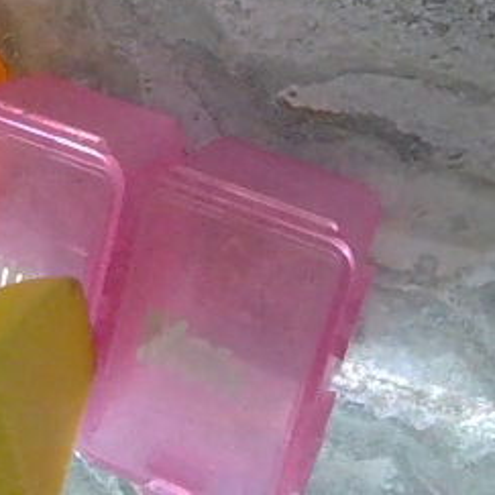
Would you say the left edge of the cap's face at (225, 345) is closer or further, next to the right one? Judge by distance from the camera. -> Further
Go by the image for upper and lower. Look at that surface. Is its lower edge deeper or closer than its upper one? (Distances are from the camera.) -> Deeper
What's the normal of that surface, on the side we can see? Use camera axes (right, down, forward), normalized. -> (-0.33, 0.34, -0.88)
